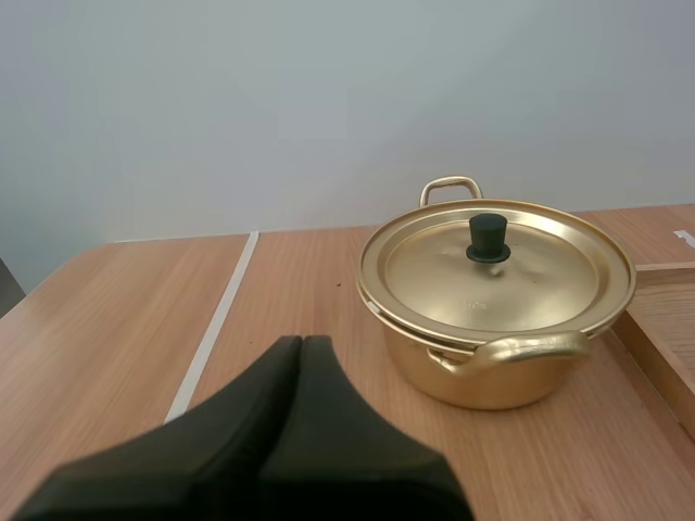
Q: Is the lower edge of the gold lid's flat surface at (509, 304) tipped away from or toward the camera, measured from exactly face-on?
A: Toward the camera
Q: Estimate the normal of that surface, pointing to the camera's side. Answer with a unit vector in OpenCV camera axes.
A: (-0.10, -0.83, -0.54)
